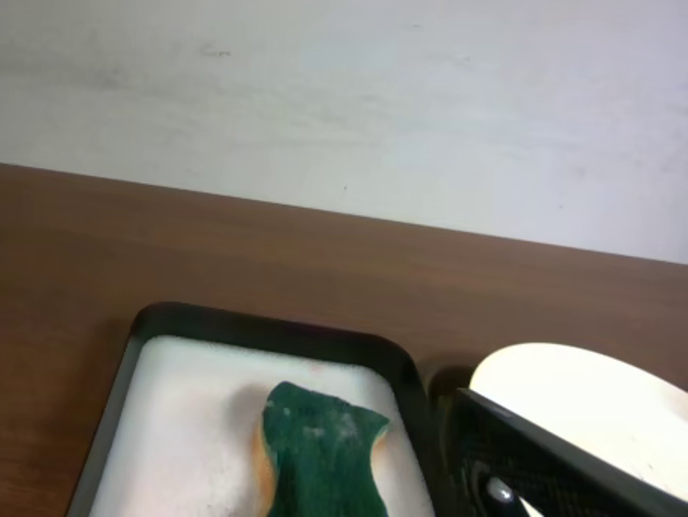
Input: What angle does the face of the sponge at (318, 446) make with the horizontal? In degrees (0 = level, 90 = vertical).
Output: 2 degrees
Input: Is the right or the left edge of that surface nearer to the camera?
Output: Left
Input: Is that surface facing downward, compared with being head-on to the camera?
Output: No
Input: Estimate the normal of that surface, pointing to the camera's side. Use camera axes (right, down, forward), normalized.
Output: [0.28, -0.84, -0.47]
